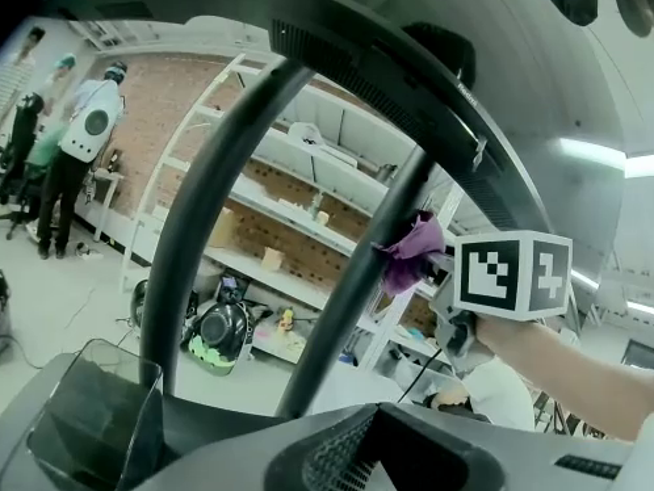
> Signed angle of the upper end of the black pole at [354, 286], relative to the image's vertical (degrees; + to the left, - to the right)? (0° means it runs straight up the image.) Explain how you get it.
Ends: upper [427, 152]; lower [289, 420]
Result: -27
